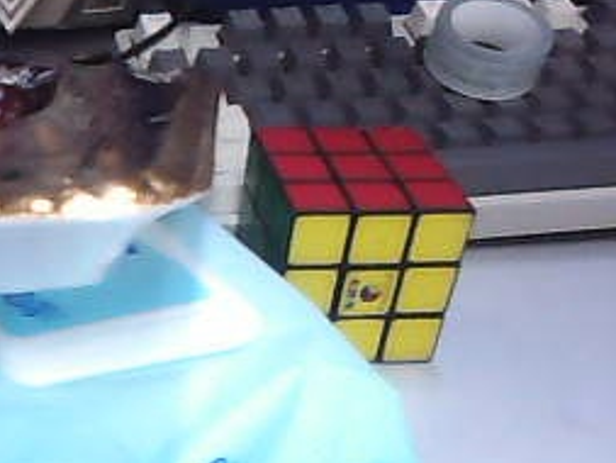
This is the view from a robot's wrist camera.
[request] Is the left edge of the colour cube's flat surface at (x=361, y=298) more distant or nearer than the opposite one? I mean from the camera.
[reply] nearer
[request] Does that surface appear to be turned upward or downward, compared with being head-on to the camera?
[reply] down
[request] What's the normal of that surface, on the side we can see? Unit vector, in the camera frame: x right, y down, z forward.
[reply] (0.20, 0.52, -0.83)
